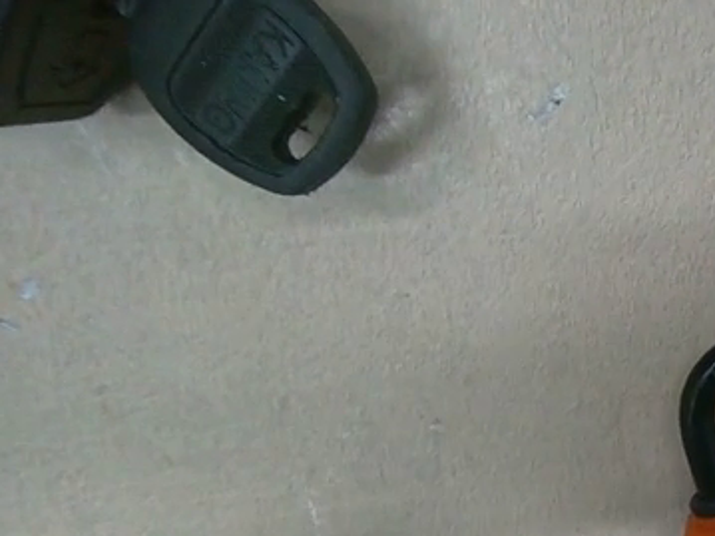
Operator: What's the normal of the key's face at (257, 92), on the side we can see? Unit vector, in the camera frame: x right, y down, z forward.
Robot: (-0.39, 0.28, -0.88)
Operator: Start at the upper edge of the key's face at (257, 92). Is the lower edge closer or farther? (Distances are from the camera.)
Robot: Farther
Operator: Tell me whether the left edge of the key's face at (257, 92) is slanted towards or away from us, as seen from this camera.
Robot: Away
